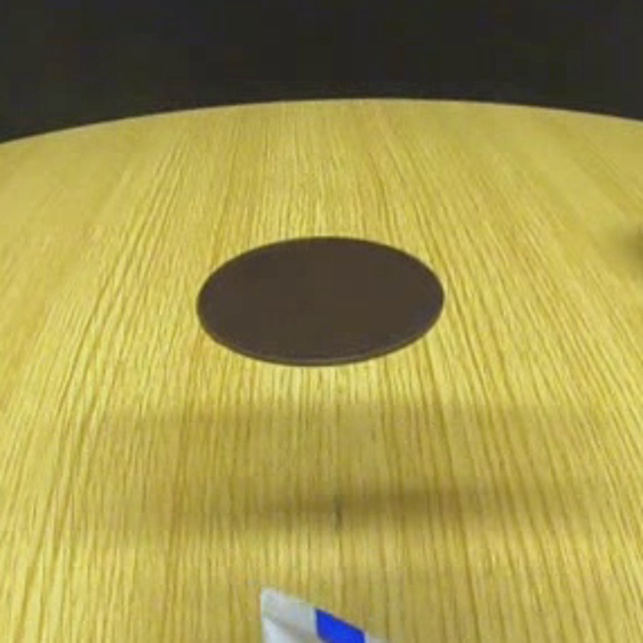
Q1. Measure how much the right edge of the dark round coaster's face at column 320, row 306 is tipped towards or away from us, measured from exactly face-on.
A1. 3 deg towards

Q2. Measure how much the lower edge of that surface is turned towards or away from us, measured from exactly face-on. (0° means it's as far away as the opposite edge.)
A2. 52 deg towards

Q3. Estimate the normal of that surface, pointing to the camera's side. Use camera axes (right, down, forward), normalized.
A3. x=-0.03, y=-0.77, z=-0.63

